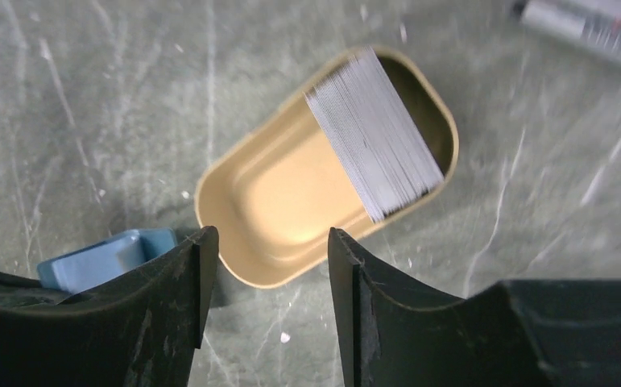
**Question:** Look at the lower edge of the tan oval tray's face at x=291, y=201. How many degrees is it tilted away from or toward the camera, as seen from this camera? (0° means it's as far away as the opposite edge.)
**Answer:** 12° away.

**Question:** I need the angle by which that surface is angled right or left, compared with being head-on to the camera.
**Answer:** 23° left.

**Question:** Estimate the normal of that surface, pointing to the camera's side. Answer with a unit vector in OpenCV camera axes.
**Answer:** x=-0.33, y=0.17, z=-0.93

